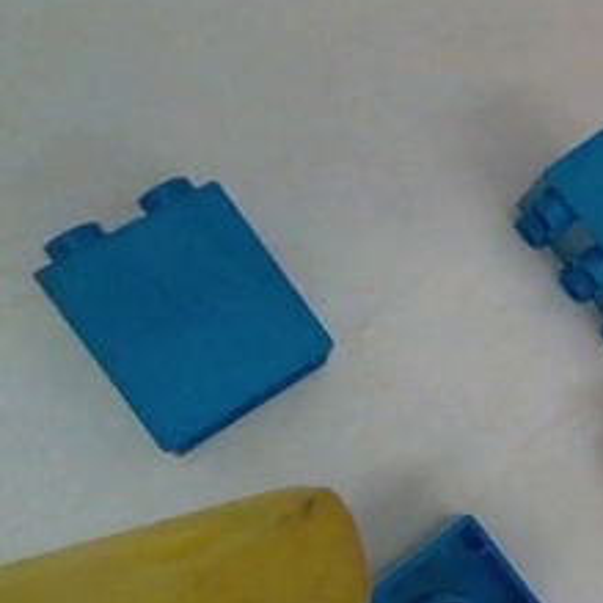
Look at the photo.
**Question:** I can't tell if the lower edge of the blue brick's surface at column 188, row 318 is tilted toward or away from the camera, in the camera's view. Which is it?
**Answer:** Toward

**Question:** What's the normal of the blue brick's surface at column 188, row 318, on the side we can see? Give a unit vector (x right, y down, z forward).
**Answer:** [0.01, -0.15, -0.99]

